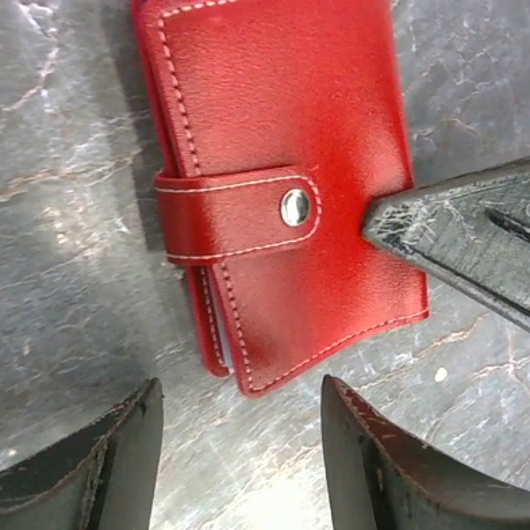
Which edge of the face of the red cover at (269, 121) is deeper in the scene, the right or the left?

Right.

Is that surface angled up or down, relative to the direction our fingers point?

Up.

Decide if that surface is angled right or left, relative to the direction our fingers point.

Right.

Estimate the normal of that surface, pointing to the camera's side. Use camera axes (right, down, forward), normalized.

[0.58, 0.16, -0.80]

